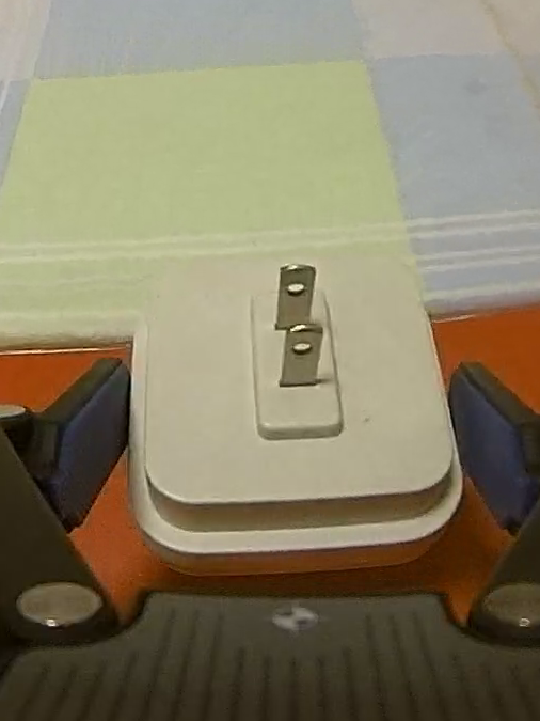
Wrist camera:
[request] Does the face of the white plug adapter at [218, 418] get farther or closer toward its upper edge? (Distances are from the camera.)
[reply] farther
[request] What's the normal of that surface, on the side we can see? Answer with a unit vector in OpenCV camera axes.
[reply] [-0.03, -0.59, -0.81]
